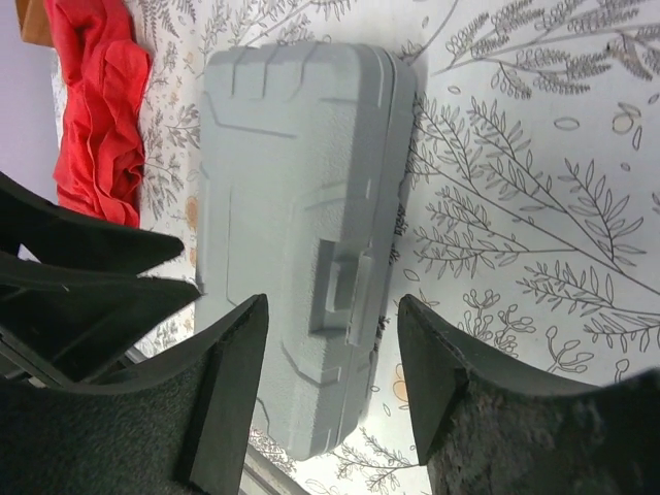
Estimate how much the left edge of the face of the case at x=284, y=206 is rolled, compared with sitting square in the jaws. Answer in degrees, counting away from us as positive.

44

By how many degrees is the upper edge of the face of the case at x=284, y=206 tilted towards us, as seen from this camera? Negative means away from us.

4

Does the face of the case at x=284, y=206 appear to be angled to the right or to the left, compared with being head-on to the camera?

left

